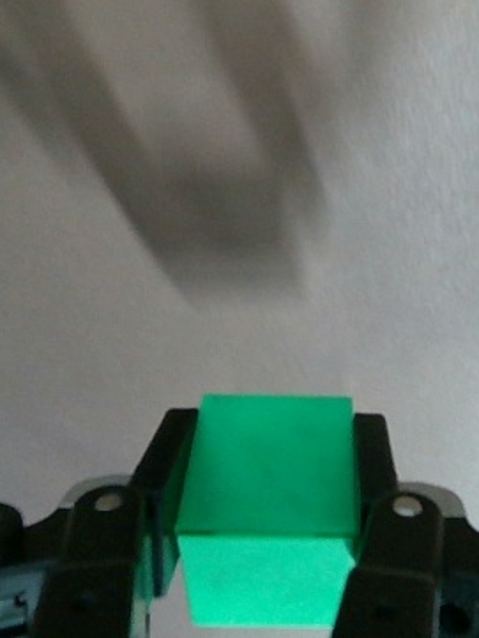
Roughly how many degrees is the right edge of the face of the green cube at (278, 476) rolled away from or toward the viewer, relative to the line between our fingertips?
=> away from the viewer by 2 degrees
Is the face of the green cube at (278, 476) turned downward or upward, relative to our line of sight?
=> upward
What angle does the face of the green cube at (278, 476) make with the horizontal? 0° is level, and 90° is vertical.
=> 86 degrees
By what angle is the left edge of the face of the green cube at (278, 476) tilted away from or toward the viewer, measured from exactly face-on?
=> away from the viewer by 1 degree
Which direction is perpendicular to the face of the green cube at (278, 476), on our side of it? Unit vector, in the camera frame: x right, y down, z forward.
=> (-0.05, -0.75, -0.65)
